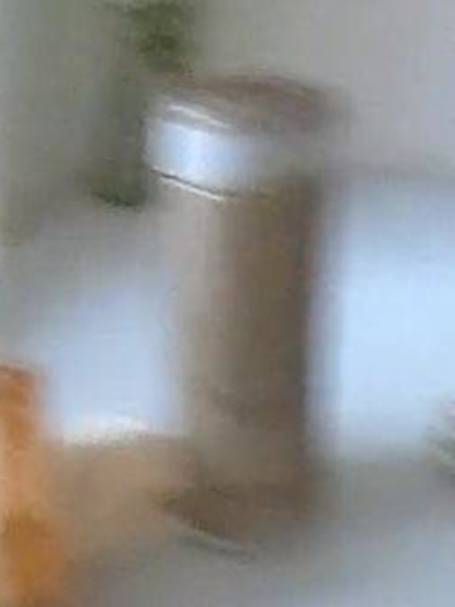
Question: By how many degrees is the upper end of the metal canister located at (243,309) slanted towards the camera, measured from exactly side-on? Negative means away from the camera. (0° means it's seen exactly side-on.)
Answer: 25

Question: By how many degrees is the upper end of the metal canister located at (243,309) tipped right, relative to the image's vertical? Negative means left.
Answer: -2

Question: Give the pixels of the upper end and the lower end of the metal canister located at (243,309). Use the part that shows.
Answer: (241,77) and (262,542)

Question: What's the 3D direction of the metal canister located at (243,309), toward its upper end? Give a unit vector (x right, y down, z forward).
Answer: x=-0.09, y=-0.92, z=-0.39

